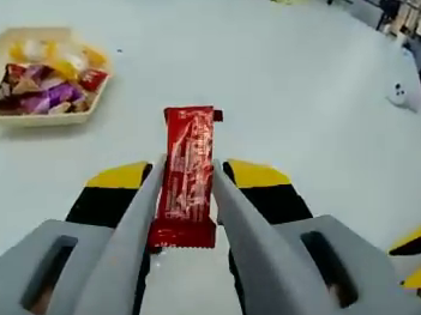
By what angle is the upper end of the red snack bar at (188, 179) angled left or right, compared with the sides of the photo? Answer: Right by 4 degrees.
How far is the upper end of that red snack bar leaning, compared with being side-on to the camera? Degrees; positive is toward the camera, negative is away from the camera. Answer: -14
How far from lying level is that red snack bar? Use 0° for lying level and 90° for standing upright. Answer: 20 degrees.
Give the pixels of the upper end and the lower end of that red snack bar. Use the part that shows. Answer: (192, 106) and (182, 250)
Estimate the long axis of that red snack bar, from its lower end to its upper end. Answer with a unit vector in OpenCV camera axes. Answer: [0.02, -0.95, 0.31]
